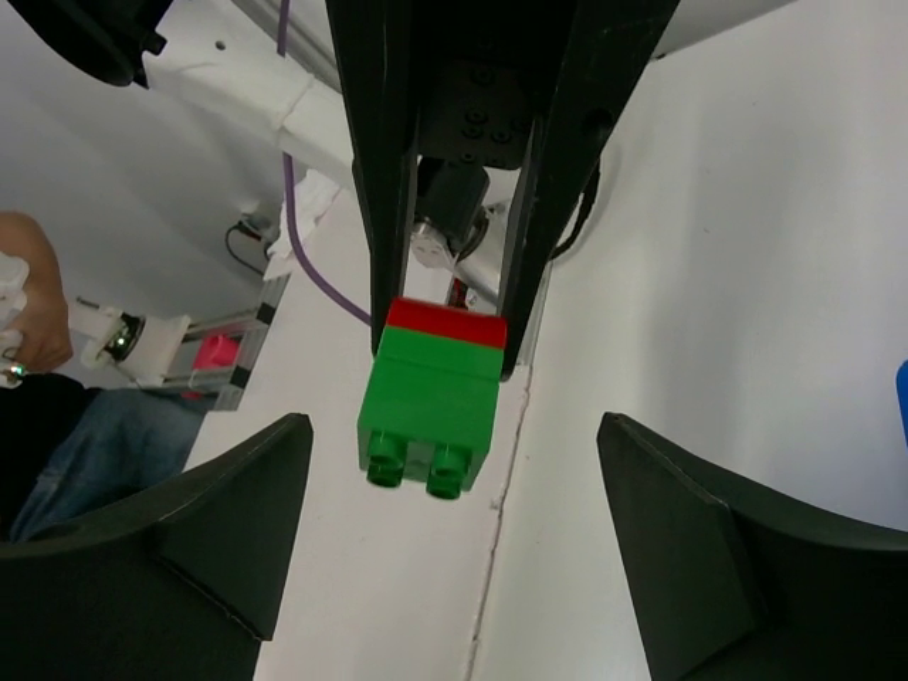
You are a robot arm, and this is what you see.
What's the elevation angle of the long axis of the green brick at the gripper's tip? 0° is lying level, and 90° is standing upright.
45°
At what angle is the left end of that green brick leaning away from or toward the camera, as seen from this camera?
1° away
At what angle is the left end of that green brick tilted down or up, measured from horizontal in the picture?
12° up
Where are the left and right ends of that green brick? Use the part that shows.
(381, 340) and (502, 366)
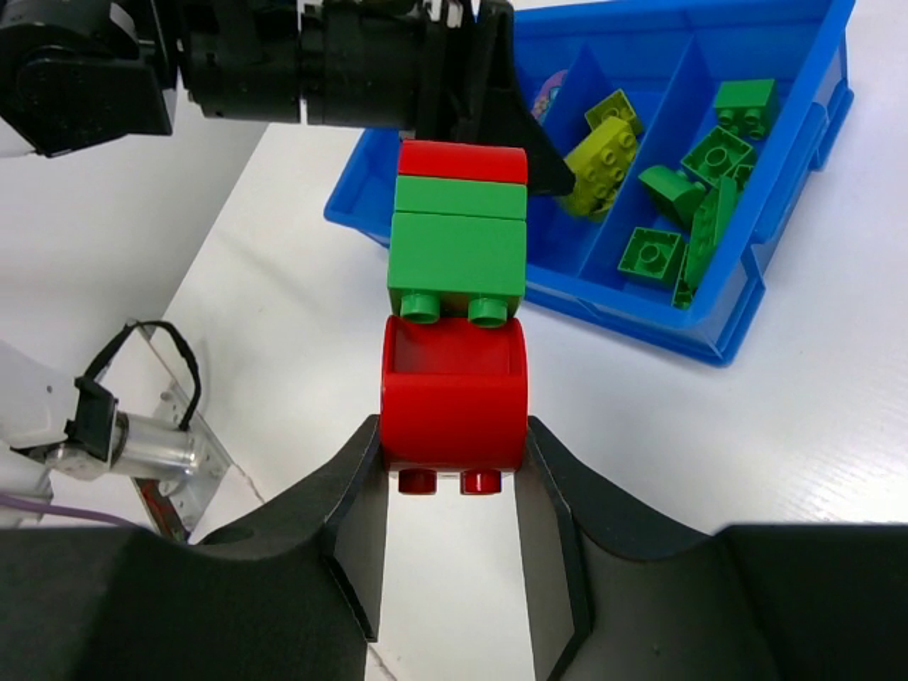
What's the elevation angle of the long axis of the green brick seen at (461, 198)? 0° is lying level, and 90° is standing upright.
39°
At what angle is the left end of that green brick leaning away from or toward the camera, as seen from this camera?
1° toward
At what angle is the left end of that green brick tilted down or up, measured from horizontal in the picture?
5° up
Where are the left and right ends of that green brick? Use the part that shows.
(395, 192) and (526, 203)
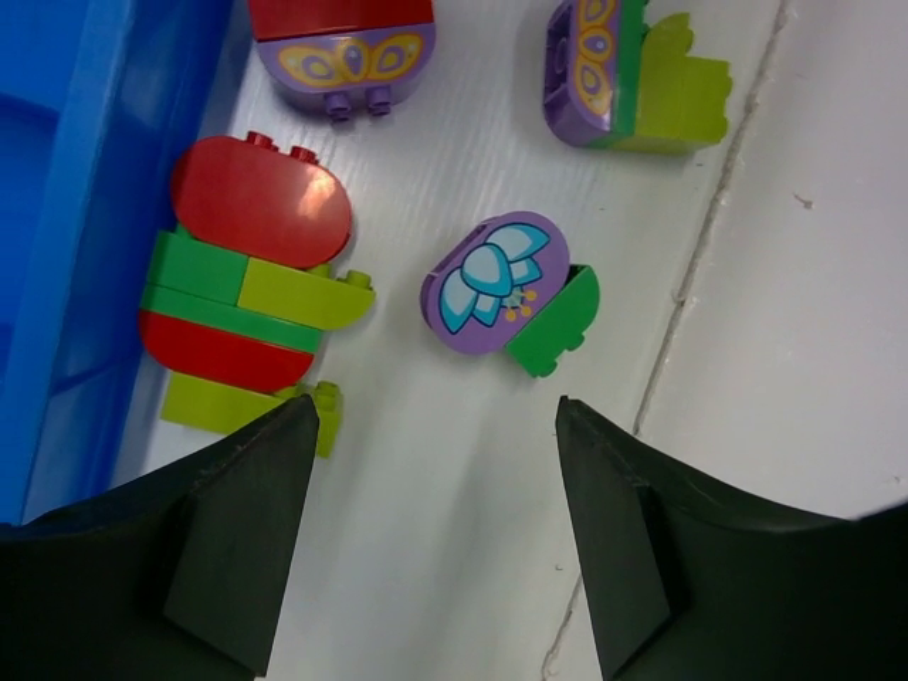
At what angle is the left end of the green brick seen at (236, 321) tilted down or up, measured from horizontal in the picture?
15° up
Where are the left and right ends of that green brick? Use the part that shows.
(143, 295) and (319, 344)
